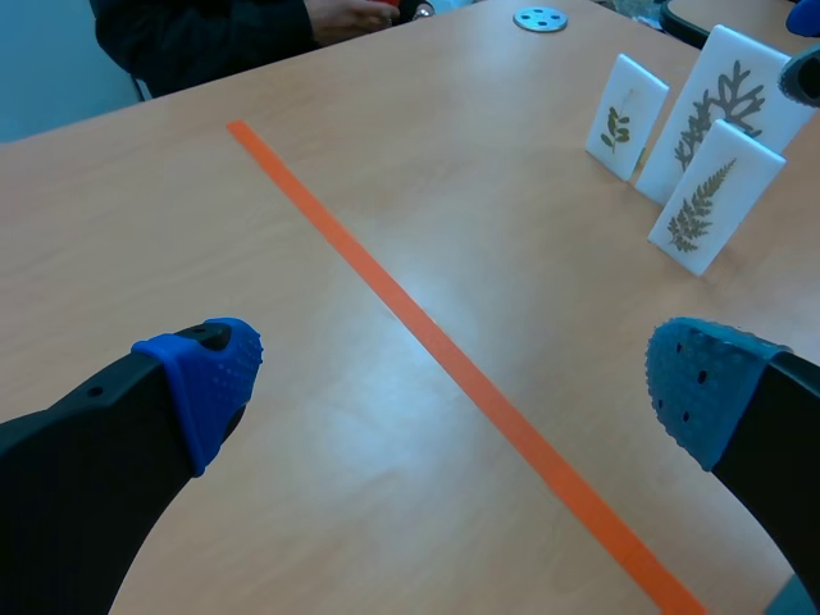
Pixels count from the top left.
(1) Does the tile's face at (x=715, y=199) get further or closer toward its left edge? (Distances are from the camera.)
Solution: Further
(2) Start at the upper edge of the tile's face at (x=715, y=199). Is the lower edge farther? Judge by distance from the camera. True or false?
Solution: True
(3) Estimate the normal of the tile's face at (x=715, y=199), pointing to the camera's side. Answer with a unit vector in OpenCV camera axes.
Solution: [-0.84, 0.33, -0.43]
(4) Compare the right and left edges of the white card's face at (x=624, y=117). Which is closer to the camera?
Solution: Right
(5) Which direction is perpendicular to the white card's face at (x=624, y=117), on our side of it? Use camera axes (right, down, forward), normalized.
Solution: [-0.86, 0.29, -0.42]
